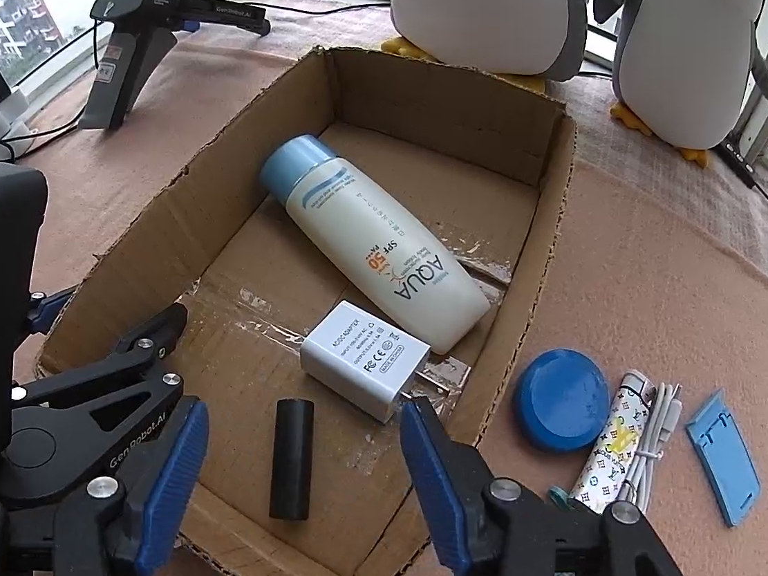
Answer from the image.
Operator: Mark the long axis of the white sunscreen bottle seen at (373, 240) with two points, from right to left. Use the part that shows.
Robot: (468, 332) and (274, 151)
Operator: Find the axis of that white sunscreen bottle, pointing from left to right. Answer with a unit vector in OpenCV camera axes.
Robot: x=0.69, y=0.68, z=-0.25
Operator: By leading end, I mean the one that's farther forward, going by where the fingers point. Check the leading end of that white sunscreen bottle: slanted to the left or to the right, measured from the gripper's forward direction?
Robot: to the left
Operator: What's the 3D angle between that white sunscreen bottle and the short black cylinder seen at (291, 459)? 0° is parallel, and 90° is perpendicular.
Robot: 41°
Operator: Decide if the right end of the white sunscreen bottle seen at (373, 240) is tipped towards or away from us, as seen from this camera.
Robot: towards us
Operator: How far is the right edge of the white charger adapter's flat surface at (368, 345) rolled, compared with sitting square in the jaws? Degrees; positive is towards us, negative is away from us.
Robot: 3
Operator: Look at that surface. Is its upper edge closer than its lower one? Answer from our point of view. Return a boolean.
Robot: false
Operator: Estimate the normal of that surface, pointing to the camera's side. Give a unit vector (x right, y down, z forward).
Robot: x=0.09, y=-0.68, z=-0.73
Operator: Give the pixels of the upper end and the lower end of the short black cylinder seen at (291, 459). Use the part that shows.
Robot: (293, 398) and (289, 520)
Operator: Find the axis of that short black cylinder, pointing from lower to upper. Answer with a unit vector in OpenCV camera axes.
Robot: x=-0.06, y=-0.88, z=0.47
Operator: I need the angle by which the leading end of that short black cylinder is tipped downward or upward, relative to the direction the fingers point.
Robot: 48° upward
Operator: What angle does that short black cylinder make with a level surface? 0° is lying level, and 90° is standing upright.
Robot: 2°
